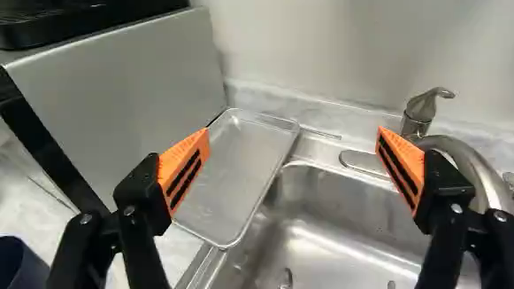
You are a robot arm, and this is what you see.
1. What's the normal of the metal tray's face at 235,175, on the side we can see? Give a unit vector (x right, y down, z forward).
[-0.12, -0.71, -0.69]
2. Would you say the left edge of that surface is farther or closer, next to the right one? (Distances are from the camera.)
farther
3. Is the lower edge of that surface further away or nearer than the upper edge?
nearer
